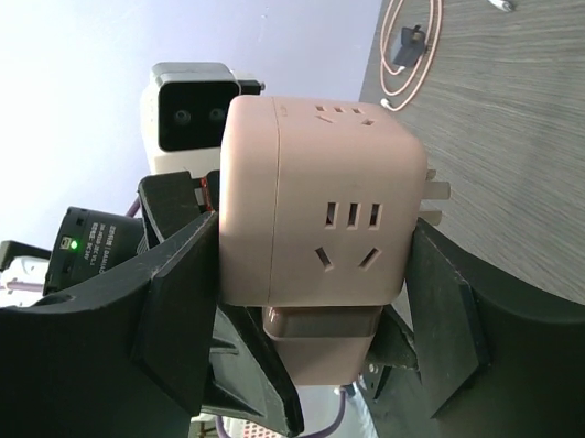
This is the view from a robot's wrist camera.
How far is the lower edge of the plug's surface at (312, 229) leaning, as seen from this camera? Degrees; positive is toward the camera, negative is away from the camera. -28
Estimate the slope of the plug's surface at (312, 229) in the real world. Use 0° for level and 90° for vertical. 87 deg.
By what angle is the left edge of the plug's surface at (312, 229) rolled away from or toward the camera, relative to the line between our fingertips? Toward by 8 deg.
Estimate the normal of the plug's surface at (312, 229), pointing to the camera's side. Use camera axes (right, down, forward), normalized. [0.06, 0.45, -0.89]
